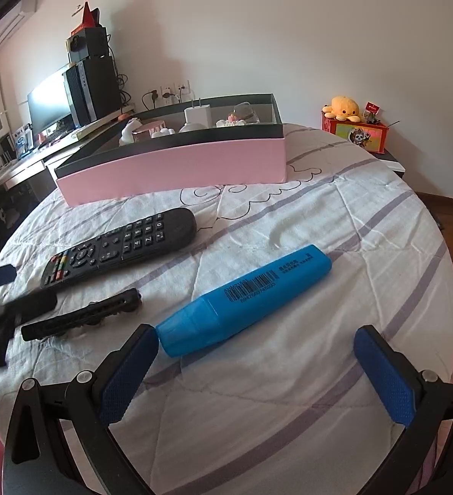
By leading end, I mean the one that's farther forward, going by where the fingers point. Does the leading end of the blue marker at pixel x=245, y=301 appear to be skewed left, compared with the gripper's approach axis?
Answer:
No.
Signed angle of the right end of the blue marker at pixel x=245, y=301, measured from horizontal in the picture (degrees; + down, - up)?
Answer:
-29
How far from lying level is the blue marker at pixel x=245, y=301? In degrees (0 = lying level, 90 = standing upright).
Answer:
3°.
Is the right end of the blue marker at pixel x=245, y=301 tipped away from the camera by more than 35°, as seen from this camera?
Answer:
No.
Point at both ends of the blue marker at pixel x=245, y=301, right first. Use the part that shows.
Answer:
x=327, y=254 and x=161, y=345
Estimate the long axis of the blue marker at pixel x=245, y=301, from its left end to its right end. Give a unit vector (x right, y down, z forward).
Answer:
[0.87, -0.39, 0.30]
